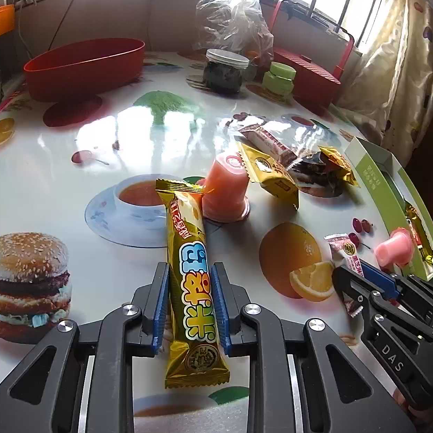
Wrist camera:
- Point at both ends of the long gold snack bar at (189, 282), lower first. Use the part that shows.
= (197, 386) and (181, 177)
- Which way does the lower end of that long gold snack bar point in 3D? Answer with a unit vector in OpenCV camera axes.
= [0.14, 0.86, -0.50]
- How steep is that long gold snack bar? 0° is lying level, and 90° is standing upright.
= 1°
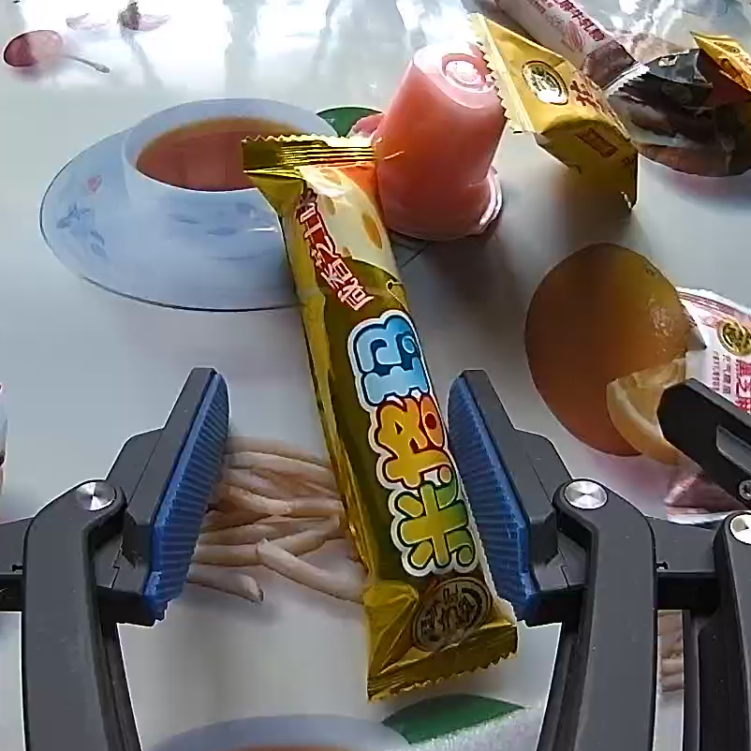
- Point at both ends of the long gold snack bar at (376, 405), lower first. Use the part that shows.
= (445, 682) and (305, 124)
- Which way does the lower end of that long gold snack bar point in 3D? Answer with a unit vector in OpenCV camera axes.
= [0.24, 0.96, -0.17]
